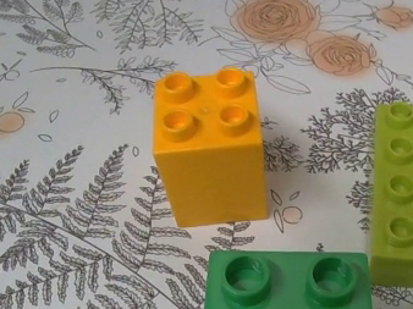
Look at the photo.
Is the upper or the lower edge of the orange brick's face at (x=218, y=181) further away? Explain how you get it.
Normal (right, down, forward): (0.03, 0.74, -0.67)
Result: the lower edge
